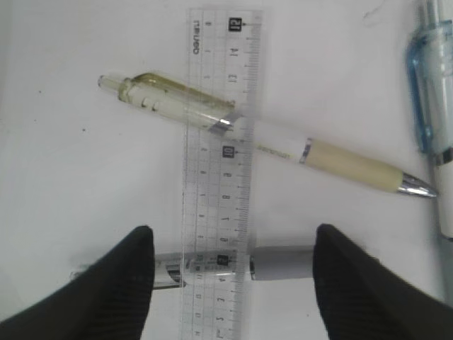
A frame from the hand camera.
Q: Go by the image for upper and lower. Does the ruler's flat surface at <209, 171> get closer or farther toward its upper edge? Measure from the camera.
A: Closer
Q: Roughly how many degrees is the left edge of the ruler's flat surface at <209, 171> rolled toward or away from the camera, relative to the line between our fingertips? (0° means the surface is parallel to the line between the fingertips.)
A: Away by 10 degrees
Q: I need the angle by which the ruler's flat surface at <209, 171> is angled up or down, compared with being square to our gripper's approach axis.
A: Up by 8 degrees
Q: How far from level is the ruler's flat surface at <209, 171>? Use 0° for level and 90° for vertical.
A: 0 degrees
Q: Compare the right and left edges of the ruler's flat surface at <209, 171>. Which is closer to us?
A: Right
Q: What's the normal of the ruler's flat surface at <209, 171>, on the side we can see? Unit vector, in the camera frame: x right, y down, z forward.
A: (-0.19, 0.25, -0.95)
